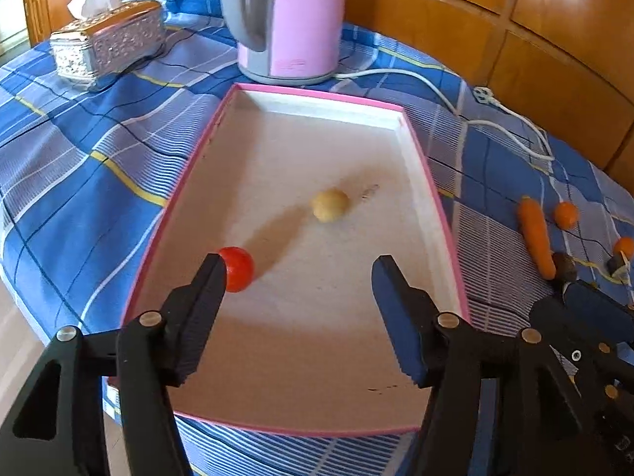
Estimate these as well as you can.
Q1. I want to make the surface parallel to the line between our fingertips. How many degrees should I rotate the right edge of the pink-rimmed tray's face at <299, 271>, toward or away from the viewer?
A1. Turn it 5° toward the viewer.

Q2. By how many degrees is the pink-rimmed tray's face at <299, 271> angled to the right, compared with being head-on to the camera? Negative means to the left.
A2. 8

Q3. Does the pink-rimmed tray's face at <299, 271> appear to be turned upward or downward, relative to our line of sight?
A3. Upward.

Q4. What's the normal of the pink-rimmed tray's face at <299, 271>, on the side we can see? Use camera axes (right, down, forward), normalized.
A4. [0.16, -0.57, -0.81]

